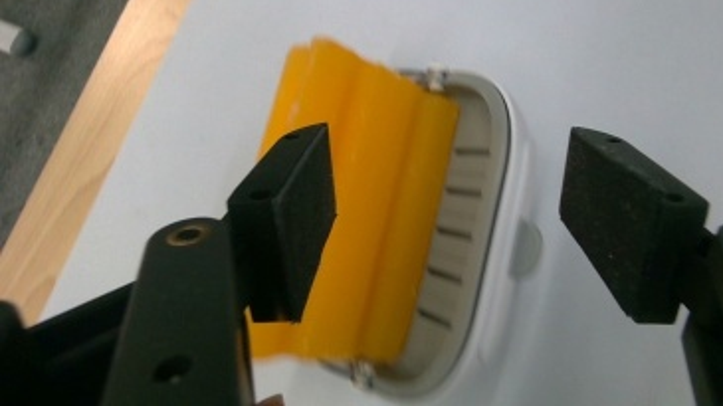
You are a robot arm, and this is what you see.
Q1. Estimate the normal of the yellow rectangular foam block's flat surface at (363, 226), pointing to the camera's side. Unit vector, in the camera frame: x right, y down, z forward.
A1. (0.48, 0.01, -0.88)

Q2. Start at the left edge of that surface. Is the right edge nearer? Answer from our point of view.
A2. no

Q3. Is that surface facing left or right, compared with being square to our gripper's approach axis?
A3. right

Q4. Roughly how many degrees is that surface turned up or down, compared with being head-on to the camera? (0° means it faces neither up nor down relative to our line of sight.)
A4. down by 4°

